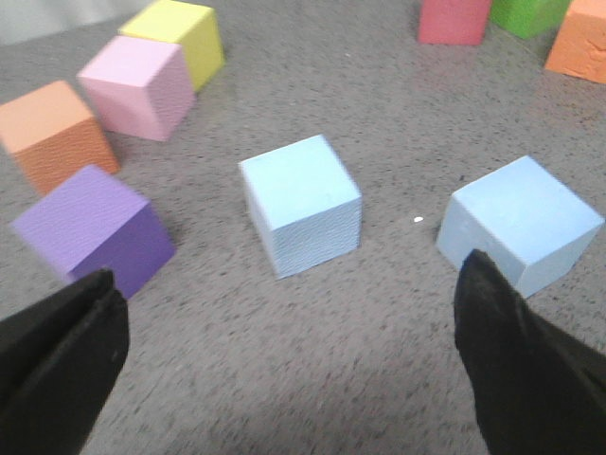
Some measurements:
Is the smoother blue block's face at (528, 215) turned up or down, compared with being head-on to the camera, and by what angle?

up by 39°

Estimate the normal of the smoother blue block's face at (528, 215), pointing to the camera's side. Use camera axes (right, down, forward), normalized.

(-0.06, -0.58, -0.81)

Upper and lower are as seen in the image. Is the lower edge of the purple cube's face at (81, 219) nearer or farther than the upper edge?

nearer

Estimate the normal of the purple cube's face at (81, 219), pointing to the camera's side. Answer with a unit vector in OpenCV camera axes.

(-0.06, -0.57, -0.82)

